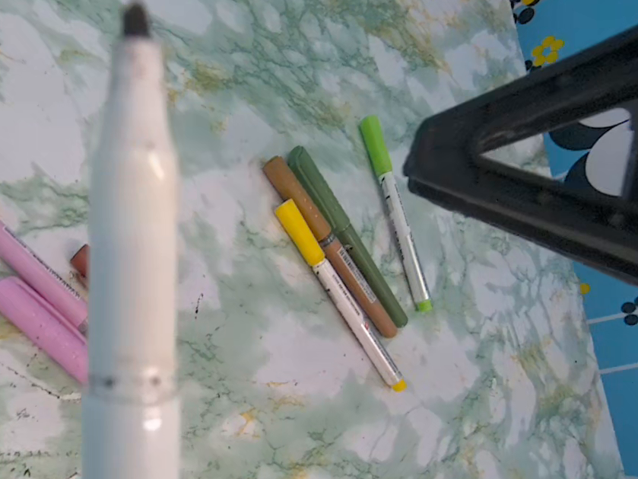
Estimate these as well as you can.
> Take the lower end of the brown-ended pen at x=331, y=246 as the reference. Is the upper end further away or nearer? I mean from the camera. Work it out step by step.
Ends: upper x=271, y=158; lower x=392, y=337
Axis, lower to upper (right, down, forward): x=-0.55, y=-0.77, z=-0.33
Result: Nearer.
